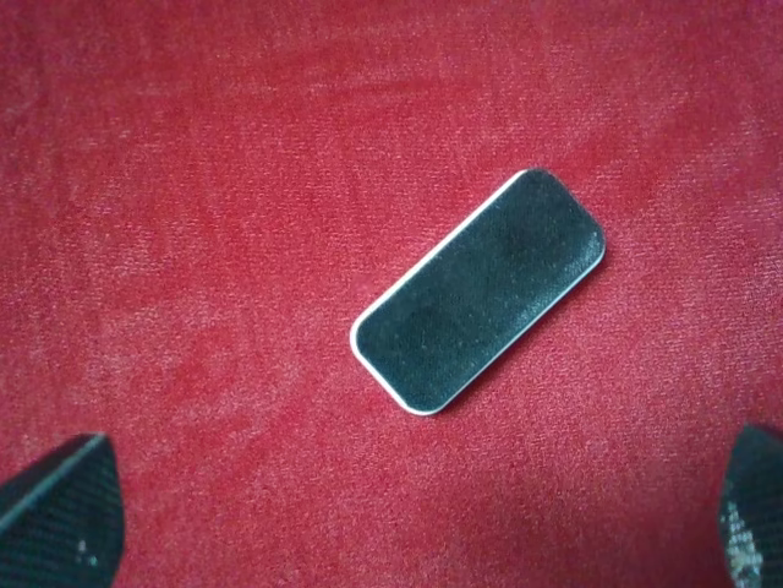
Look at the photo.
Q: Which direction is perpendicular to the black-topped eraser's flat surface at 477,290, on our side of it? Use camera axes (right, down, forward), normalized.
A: [0.03, -0.06, -1.00]
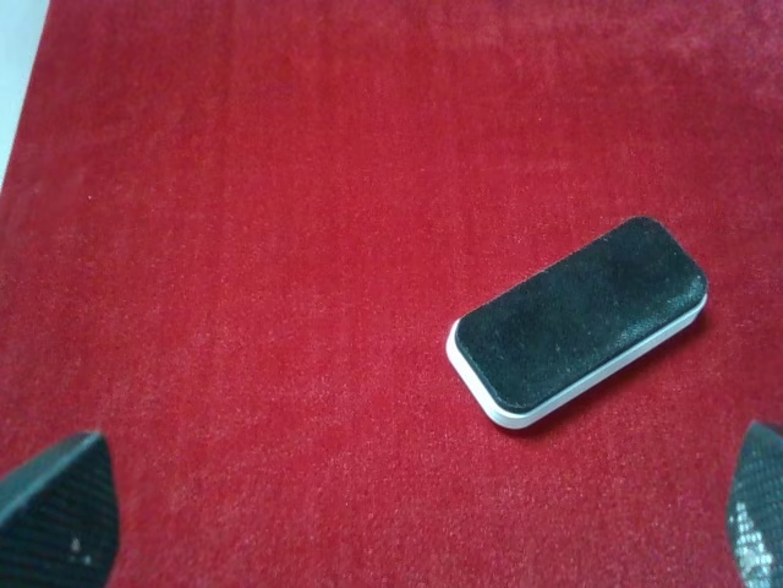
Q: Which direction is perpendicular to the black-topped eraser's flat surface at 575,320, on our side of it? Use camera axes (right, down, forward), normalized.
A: [0.01, -0.43, -0.90]
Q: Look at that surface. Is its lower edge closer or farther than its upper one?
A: closer
